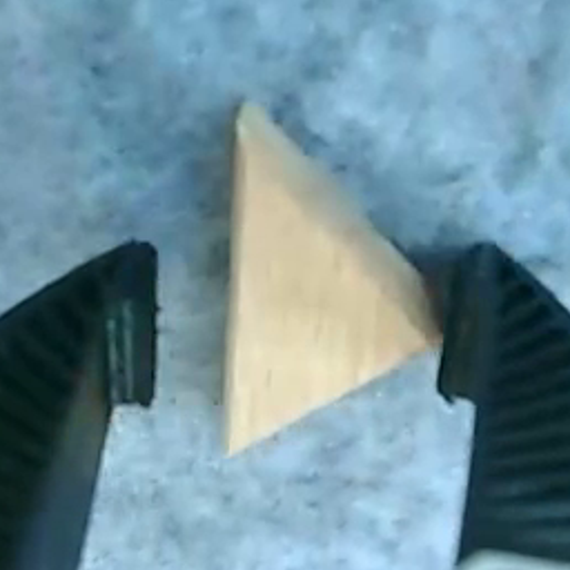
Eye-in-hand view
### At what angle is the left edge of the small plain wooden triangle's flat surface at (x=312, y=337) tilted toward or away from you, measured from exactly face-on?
away by 3°

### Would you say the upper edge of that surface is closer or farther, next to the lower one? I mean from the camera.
closer

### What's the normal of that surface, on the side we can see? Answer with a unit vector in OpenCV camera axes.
(-0.07, 0.57, -0.82)

